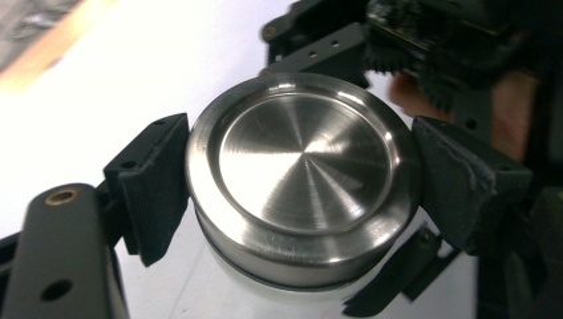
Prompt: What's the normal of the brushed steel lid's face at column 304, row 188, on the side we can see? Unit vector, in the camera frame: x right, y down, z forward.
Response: [0.03, -0.50, -0.87]

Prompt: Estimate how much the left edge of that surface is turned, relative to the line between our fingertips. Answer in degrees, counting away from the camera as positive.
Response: -2

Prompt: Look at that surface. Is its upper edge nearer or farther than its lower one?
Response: Farther.

